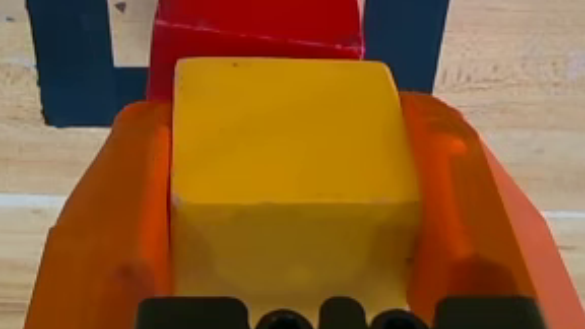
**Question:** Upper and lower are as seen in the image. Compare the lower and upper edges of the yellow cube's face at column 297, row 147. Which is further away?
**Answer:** upper

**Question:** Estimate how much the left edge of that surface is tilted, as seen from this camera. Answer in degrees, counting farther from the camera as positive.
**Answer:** -6

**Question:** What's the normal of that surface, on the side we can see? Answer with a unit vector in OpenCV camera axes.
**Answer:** [0.08, -0.64, -0.77]

